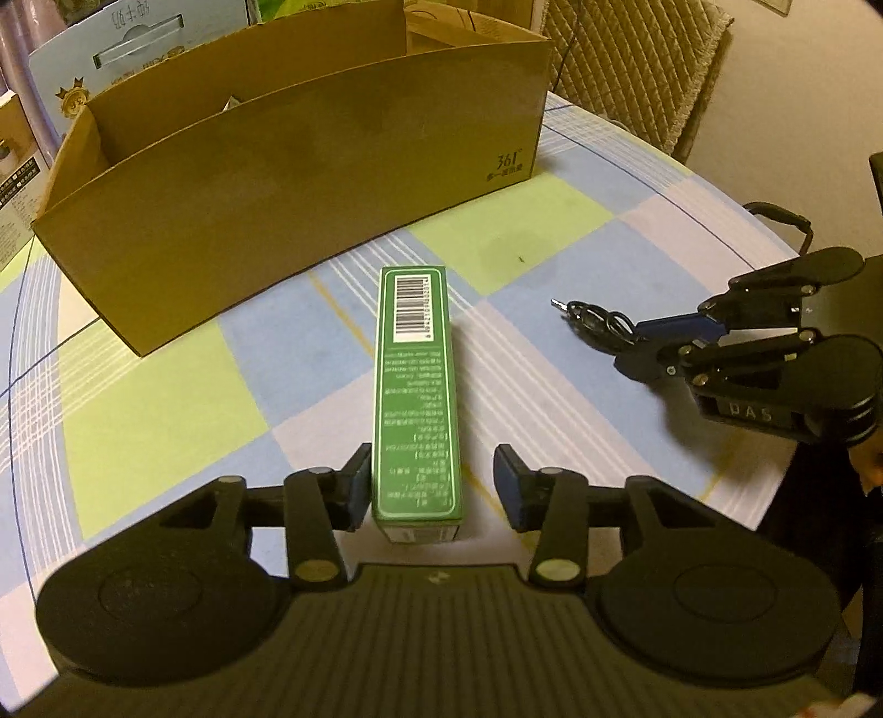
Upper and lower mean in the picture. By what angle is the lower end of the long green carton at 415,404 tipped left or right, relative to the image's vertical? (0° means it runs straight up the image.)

Right by 3°

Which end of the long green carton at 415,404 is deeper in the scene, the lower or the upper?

The upper end

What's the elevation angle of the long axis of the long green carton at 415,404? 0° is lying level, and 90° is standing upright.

3°

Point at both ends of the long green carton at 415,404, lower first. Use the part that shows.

422,543 and 410,265

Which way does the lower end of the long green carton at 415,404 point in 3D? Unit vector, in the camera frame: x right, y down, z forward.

(0.07, 0.82, -0.57)

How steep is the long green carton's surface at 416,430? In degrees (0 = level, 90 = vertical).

2°

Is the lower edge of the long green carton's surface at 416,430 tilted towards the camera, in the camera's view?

Yes

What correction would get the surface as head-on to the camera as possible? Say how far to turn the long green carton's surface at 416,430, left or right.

Turn it right by 3°

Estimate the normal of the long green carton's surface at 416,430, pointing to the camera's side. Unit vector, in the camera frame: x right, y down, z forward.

(0.00, -0.56, -0.83)

